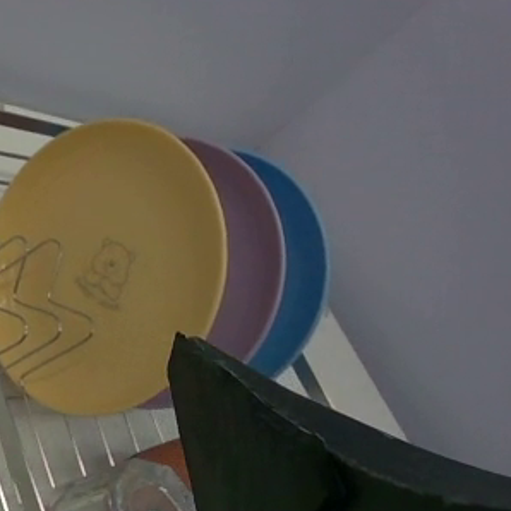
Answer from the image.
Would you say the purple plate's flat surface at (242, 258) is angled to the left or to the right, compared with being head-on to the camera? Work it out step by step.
Normal (right, down, forward): (-0.30, -0.20, -0.93)
Result: Left
